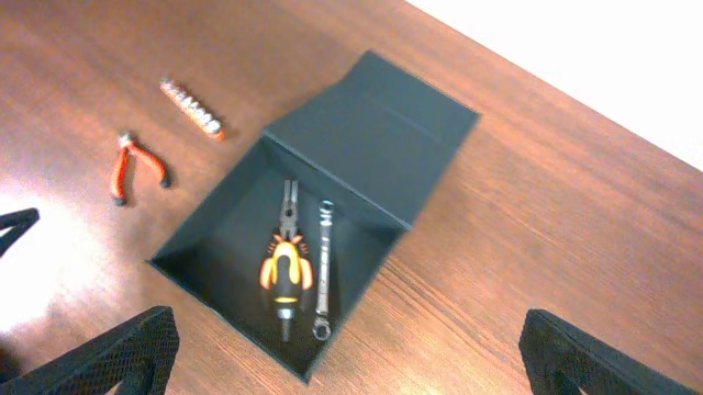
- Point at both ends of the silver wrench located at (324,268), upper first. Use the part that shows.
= (327,200) and (320,340)
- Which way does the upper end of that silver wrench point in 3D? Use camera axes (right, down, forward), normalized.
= (0.02, -0.93, 0.37)
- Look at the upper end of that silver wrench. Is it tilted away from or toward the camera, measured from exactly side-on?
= away from the camera
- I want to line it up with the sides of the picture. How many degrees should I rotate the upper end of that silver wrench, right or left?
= turn it 3° left
